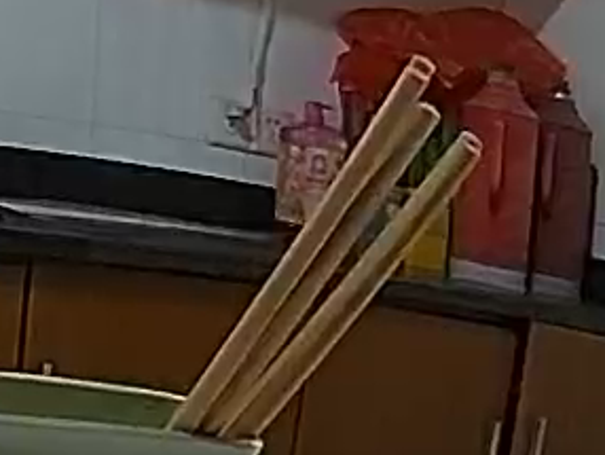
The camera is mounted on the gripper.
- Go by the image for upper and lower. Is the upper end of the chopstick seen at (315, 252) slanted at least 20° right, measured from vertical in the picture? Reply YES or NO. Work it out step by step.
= Ends: upper (437, 68); lower (186, 434)
Result: YES
